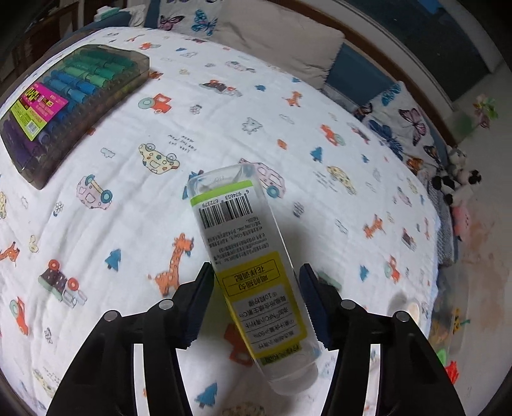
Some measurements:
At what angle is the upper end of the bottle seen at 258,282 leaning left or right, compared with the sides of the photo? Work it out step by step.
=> Ends: upper 218,168; lower 302,391
Result: Left by 21°
